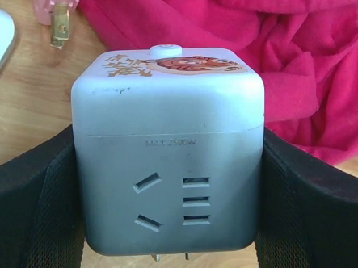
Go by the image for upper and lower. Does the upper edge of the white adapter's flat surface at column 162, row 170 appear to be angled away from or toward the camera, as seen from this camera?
Toward.
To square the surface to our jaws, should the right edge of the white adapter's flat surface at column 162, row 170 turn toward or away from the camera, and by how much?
Turn it toward the camera by 3°.
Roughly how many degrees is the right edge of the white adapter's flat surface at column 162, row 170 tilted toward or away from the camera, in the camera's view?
Away by 1°.
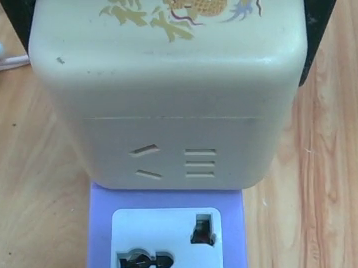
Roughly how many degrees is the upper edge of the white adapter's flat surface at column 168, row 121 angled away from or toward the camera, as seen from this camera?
Toward by 54°.
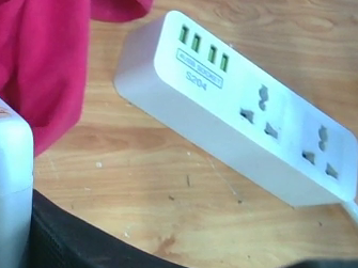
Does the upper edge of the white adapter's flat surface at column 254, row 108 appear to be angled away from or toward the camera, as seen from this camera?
Away.
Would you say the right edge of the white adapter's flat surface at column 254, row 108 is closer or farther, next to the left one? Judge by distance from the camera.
Farther.
